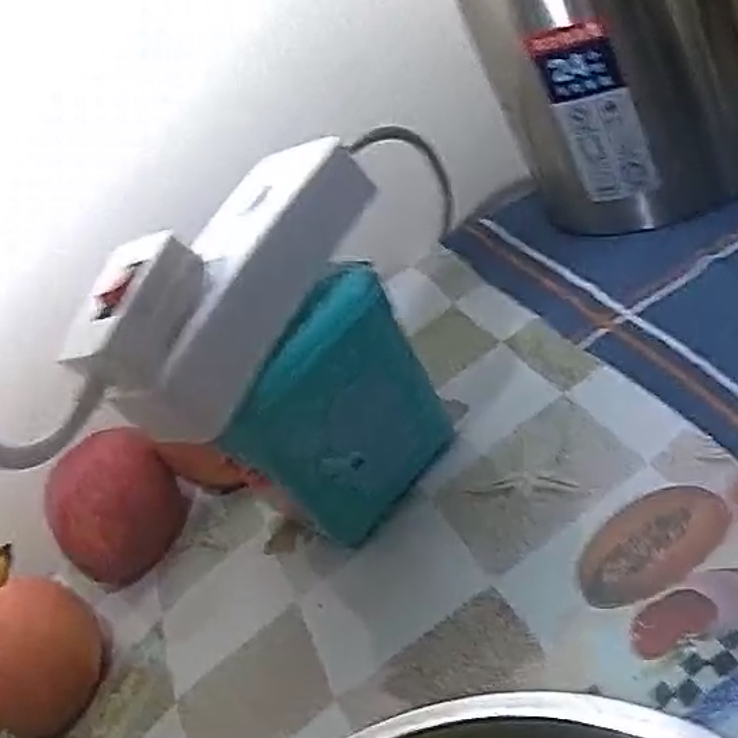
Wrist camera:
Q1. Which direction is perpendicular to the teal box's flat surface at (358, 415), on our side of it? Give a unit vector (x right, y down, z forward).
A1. [0.58, 0.18, -0.80]

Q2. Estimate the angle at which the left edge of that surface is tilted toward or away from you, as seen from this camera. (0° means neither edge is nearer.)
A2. Toward by 36°.

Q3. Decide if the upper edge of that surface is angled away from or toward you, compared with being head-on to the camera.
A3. Toward.

